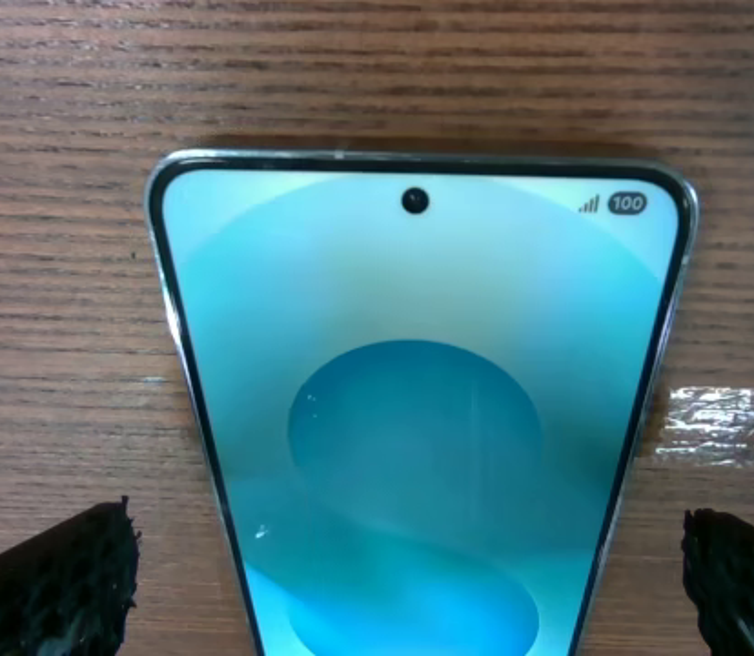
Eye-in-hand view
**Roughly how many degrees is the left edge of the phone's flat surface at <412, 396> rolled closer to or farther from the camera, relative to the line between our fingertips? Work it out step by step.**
Normal (right, down, forward): x=-0.09, y=0.51, z=-0.86
Line between the fingertips: x=1.00, y=0.01, z=-0.08
Result: farther by 1 degree

